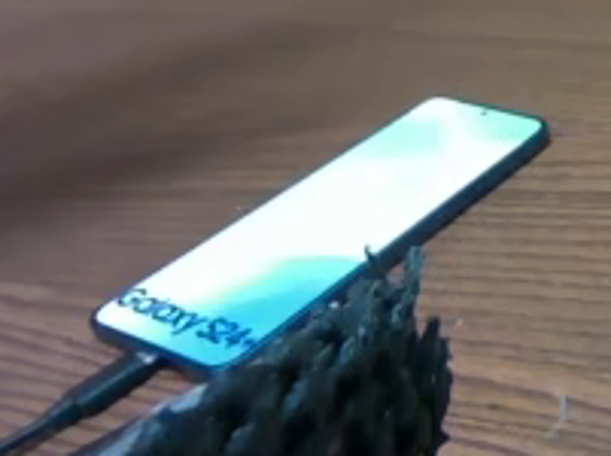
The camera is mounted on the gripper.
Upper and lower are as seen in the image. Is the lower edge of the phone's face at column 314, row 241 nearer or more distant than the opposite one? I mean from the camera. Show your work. Normal (right, down, forward): [-0.32, -0.79, -0.52]
Result: Nearer.
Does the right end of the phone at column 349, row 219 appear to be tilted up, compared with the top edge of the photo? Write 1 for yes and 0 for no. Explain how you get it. Ends: right column 530, row 102; left column 121, row 365
Result: 1
